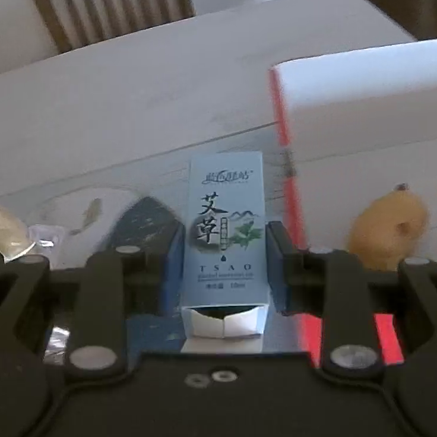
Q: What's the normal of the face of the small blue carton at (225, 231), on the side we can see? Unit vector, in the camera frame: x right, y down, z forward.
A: [-0.13, -0.59, -0.80]
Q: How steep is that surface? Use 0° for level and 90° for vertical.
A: 5°
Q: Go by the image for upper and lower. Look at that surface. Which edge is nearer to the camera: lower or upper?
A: lower
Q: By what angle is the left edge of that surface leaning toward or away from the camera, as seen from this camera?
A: away by 8°
